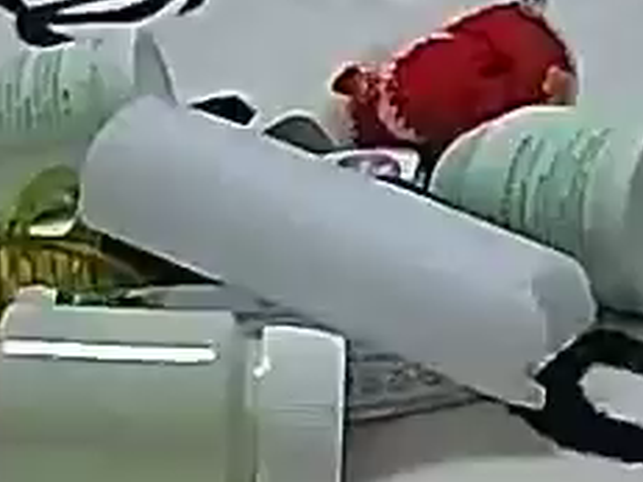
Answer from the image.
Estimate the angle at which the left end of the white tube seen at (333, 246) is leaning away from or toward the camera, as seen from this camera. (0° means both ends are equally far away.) 31 degrees away from the camera
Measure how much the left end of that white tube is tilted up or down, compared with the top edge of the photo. 22 degrees up
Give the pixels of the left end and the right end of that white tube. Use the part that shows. (88, 147) and (578, 346)
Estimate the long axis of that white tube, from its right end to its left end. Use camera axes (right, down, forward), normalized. (-0.80, -0.32, 0.51)
